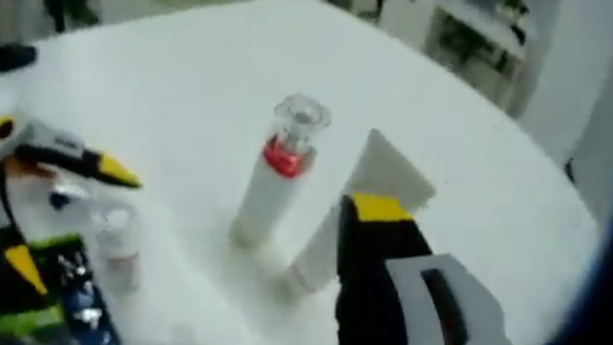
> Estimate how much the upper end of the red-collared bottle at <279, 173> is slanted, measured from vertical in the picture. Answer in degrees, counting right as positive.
23
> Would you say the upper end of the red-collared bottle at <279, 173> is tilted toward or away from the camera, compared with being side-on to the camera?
toward
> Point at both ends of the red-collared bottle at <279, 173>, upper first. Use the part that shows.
<307, 96> and <244, 246>
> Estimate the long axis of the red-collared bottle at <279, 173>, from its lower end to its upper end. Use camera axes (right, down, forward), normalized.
[0.33, -0.71, -0.62]
